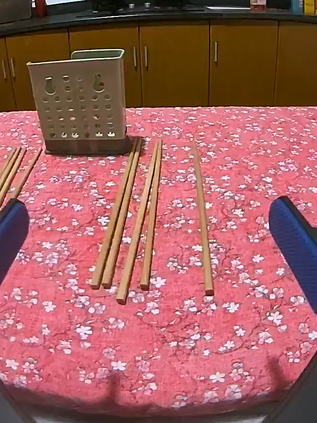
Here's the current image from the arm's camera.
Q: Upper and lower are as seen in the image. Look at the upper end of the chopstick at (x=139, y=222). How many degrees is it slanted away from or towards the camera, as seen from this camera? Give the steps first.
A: Ends: upper (x=158, y=140); lower (x=119, y=303)
Axis, lower to upper (right, down, forward): (0.11, -0.68, 0.73)
Result: Away by 48°.
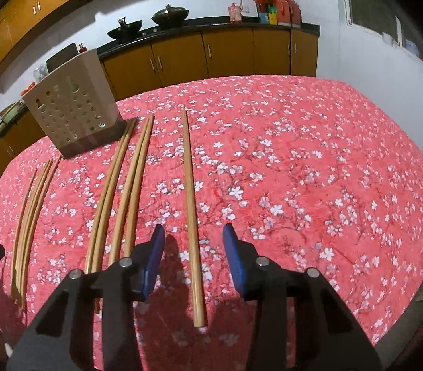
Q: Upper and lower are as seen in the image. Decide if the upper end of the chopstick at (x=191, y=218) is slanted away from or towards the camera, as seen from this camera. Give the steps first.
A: Ends: upper (x=184, y=108); lower (x=200, y=327)
Axis, lower to upper (right, down, forward): (-0.13, -0.78, 0.62)
Result: Away.
